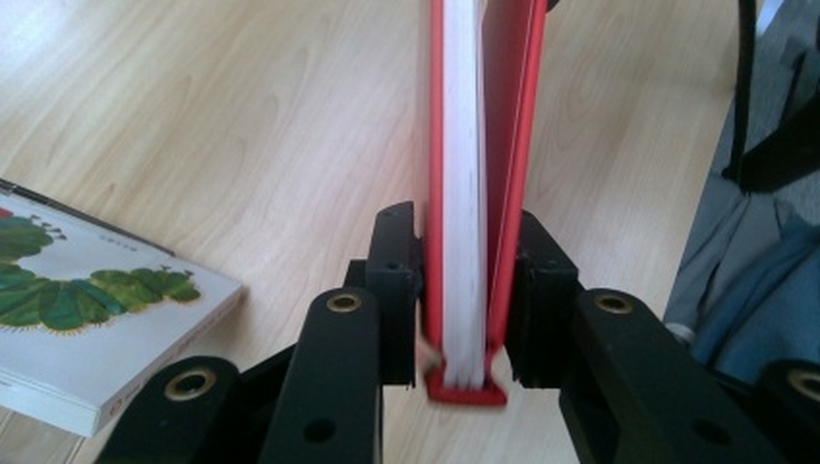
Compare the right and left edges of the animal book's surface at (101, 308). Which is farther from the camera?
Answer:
Right
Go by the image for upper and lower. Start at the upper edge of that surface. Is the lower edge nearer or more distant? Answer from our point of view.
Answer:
Nearer
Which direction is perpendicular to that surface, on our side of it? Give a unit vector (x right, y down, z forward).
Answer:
[0.37, -0.90, -0.23]
